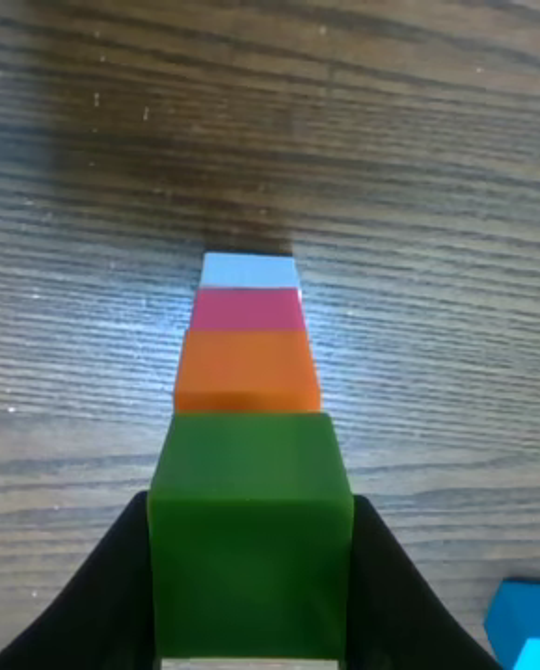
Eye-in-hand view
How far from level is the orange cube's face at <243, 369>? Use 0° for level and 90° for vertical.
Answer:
87°.
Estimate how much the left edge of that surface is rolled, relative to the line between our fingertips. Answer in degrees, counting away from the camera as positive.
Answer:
0
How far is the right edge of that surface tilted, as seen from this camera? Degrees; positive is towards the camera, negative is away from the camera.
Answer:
-1
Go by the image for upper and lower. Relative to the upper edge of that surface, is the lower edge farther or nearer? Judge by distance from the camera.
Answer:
Nearer.
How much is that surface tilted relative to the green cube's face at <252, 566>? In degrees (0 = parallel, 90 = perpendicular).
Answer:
69°.
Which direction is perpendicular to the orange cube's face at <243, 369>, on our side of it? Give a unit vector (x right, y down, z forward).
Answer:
(0.03, -0.88, -0.47)
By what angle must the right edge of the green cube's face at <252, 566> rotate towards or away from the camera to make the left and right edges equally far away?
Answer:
0°.
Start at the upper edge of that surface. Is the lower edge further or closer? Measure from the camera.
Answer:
Further.
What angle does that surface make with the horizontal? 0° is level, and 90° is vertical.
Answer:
17°.
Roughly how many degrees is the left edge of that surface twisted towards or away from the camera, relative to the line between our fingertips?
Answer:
0°.
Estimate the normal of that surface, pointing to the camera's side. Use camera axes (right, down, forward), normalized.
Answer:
(0.03, 0.12, -0.99)
